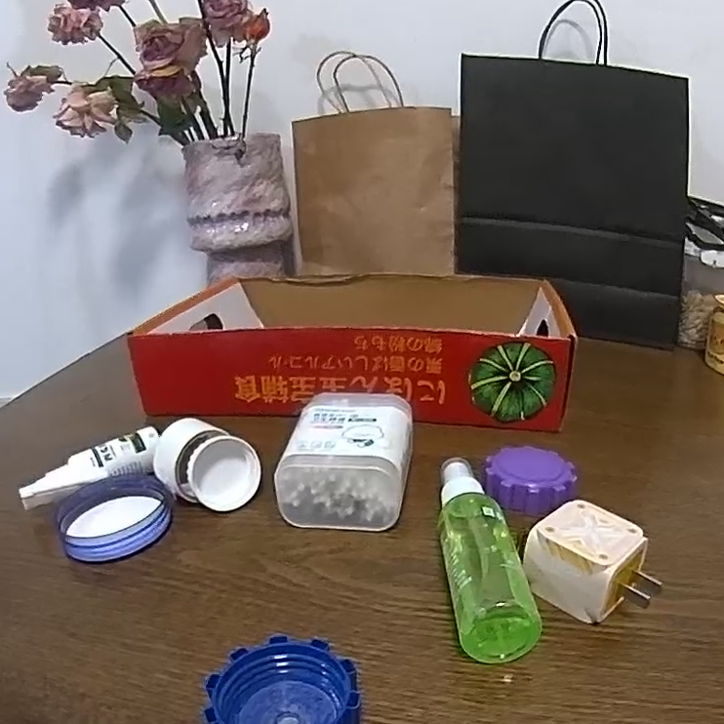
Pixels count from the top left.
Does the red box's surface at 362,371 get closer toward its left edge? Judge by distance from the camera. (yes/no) no
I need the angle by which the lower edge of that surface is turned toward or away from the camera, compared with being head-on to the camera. away by 22 degrees
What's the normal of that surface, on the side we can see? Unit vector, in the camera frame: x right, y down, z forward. [-0.19, 0.36, -0.91]
